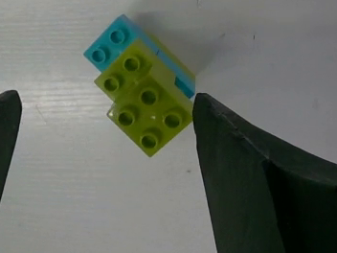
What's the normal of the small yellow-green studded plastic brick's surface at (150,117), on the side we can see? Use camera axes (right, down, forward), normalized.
x=-0.06, y=0.32, z=-0.94
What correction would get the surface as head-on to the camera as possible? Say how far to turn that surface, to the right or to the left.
Turn it right by 7 deg.
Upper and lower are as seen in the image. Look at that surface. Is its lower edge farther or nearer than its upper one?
Farther.
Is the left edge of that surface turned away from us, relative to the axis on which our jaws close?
Yes.
